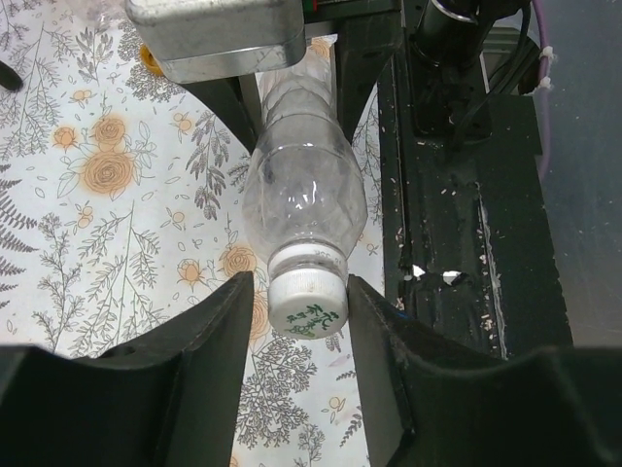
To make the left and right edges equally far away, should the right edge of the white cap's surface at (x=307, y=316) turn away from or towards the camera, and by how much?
turn it away from the camera by 3°
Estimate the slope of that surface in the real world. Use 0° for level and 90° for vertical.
56°
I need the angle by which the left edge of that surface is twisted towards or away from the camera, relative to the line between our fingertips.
away by 2°
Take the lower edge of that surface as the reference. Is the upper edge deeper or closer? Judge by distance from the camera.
closer
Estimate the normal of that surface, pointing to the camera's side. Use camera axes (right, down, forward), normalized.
[-0.03, 0.59, -0.80]
